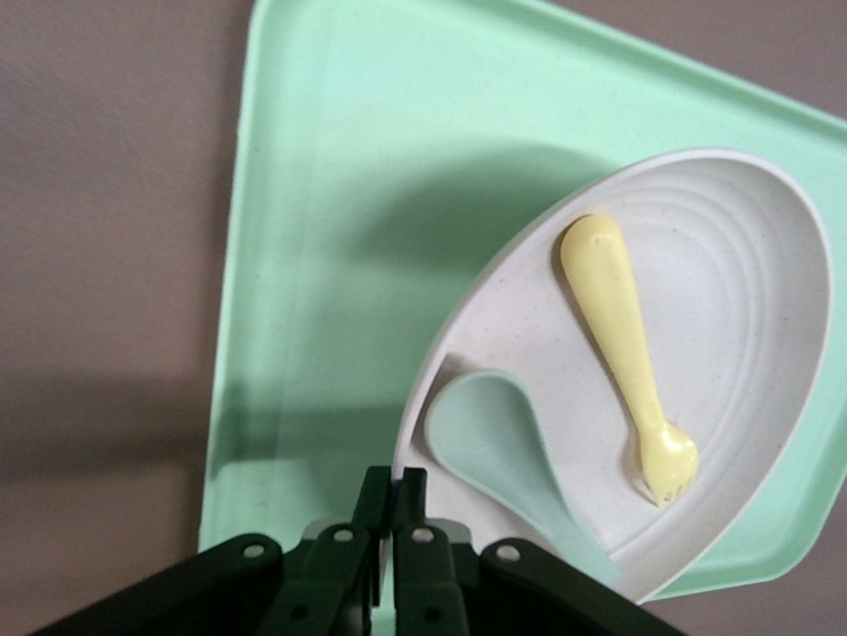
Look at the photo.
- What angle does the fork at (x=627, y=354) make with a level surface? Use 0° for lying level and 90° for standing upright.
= 1 degree.
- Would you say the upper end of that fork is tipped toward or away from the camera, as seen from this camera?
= Toward the camera.
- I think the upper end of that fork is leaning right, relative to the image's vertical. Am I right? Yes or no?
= No.
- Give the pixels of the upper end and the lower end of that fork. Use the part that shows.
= (x=576, y=219) and (x=682, y=502)
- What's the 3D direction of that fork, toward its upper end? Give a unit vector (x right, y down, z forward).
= (-0.46, -0.77, -0.45)
